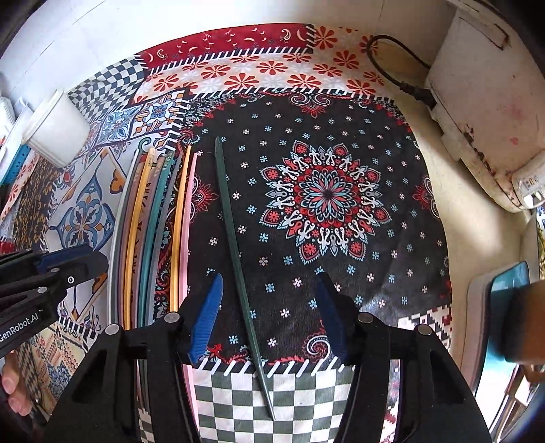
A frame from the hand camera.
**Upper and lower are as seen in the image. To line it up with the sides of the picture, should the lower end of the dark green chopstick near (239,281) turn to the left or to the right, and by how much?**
Turn it to the left by 11 degrees

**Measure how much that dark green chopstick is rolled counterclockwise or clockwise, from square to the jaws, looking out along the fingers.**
Counterclockwise by 14 degrees

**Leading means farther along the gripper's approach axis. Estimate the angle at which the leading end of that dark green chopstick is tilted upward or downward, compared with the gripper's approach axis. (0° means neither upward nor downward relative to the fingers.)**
Upward by 57 degrees

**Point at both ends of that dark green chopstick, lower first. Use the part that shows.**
(274,420) and (217,137)

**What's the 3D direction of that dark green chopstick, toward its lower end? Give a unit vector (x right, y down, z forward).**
(0.22, 0.93, -0.31)

